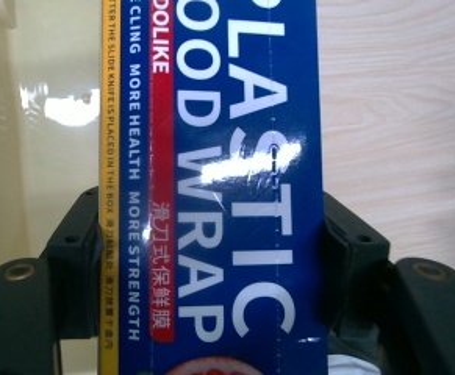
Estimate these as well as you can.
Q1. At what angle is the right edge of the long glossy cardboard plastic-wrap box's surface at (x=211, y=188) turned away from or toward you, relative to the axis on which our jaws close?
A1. 5° away from me

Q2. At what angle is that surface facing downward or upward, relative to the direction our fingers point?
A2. 24° upward

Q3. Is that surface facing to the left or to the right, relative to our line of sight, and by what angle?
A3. 12° to the right

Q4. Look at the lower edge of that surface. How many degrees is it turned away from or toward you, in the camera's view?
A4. 6° toward me

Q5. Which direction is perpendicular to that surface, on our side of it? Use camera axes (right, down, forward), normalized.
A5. [0.25, -0.10, -0.96]

